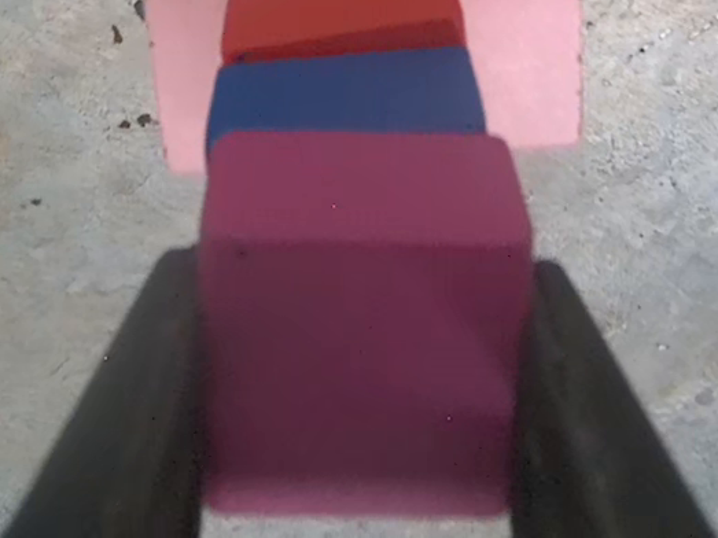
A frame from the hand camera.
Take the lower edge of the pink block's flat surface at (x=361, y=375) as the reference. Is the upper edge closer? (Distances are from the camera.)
Yes.
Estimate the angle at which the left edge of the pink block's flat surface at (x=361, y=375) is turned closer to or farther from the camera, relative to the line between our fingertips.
Farther by 1°.
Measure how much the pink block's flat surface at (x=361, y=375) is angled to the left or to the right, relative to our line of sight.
0°.
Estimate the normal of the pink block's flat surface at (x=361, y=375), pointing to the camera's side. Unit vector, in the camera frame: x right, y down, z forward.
x=0.00, y=0.57, z=-0.82
